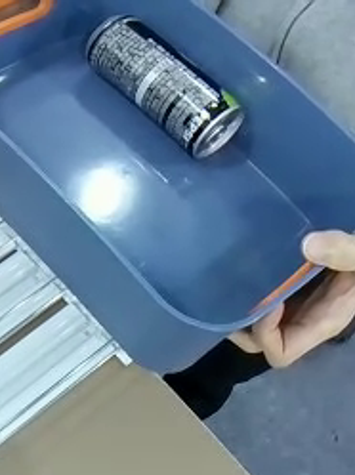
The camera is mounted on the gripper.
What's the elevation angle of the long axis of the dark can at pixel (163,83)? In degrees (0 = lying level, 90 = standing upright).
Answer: 0°
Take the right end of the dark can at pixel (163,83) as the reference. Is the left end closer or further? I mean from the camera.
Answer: further
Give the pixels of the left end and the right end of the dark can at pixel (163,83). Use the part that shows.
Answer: (97,28) and (226,141)
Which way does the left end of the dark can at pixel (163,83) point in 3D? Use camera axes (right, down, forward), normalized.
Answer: [-0.66, -0.71, 0.23]
